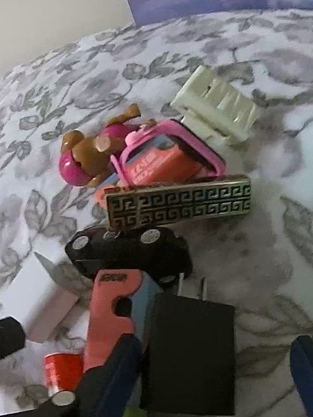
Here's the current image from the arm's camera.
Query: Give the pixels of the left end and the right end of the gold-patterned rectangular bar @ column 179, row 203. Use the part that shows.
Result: column 106, row 215 and column 252, row 193
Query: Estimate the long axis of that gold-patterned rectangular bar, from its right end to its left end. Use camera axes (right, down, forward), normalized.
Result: [-0.97, 0.15, -0.17]
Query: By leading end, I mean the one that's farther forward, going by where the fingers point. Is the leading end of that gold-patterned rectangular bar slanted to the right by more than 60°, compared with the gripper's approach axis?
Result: yes
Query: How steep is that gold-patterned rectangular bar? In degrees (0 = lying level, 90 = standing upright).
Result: 24°
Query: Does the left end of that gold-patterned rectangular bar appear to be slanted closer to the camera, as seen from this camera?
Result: yes
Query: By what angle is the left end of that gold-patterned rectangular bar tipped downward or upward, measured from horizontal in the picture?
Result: downward by 9°
